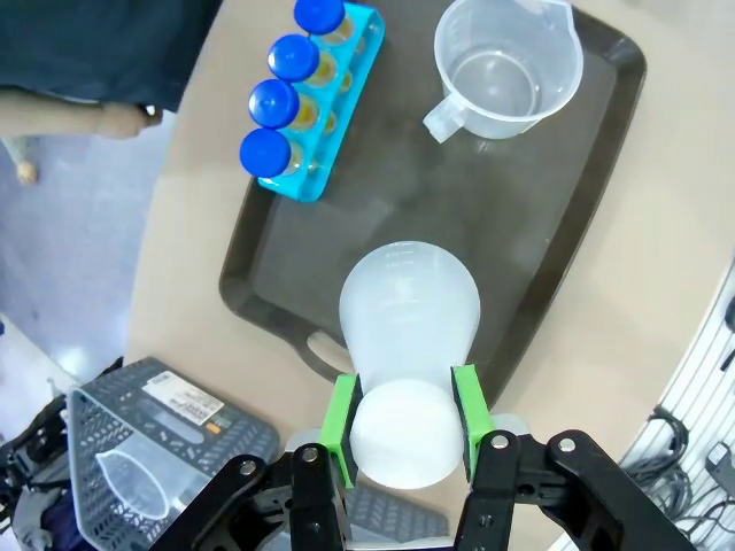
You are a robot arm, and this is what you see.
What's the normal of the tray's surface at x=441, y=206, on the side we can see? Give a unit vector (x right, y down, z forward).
(-0.19, 0.20, -0.96)

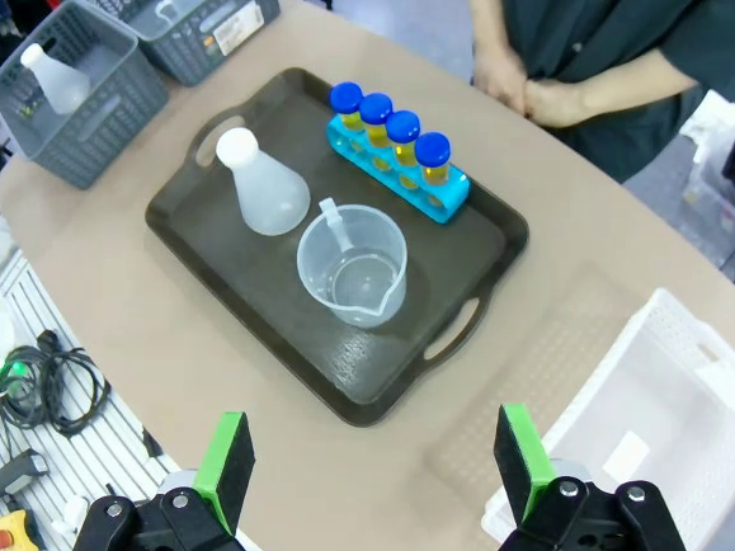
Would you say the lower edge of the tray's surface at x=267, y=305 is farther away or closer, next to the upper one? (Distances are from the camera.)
closer

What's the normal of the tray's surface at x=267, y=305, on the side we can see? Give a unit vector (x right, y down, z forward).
(-0.12, -0.28, -0.95)

